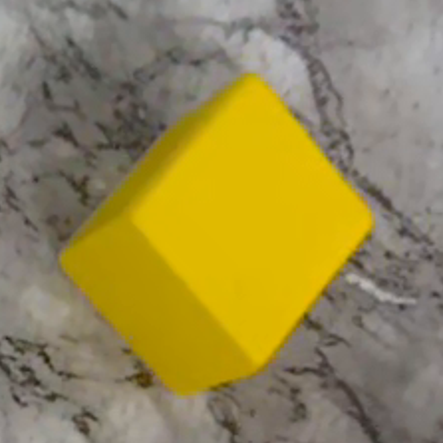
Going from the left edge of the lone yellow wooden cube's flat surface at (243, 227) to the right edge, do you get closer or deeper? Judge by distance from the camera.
Deeper.

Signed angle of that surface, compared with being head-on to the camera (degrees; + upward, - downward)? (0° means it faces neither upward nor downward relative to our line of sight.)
11

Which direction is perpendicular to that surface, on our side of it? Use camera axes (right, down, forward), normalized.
[0.45, -0.18, -0.87]

